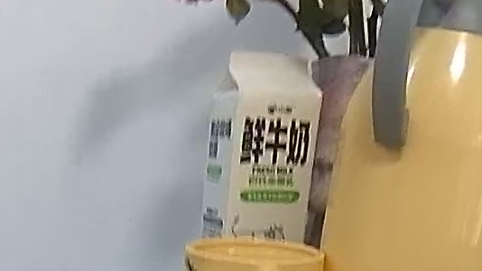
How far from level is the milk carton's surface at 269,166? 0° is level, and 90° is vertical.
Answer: 89 deg
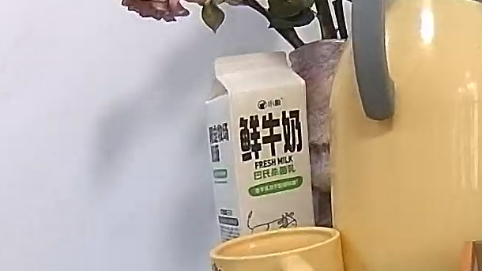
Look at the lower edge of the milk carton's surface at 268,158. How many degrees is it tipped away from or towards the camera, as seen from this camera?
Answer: 2 deg towards
